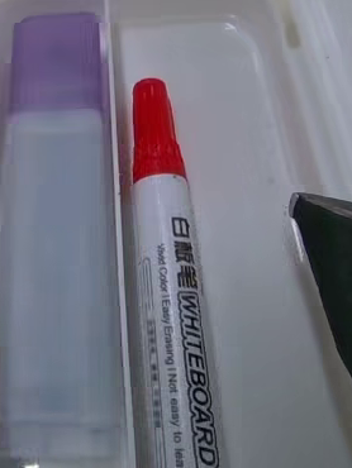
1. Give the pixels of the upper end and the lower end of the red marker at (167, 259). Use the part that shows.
(147, 79) and (188, 467)
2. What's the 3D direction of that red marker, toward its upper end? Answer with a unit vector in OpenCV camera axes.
[-0.10, -0.94, 0.34]
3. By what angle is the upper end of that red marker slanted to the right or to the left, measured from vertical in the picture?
6 degrees to the left
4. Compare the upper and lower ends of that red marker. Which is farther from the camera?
the upper end
